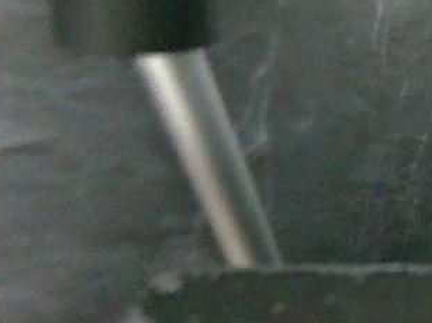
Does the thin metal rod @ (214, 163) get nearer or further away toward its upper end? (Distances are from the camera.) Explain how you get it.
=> Ends: upper (169, 48); lower (258, 274)
Axis, lower to upper (right, down, forward): (-0.28, -0.76, -0.59)
Result: nearer
